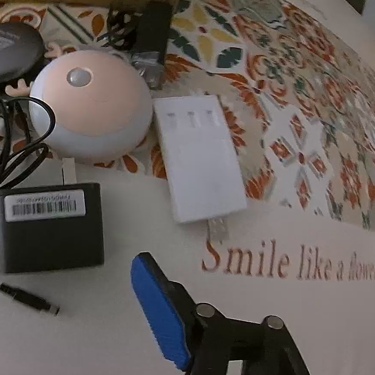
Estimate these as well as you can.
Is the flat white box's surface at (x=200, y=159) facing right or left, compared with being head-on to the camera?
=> Right.
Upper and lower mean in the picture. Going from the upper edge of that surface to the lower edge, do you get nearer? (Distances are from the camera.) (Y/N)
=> Y
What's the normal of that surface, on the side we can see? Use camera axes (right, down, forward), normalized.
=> [0.35, -0.19, -0.92]
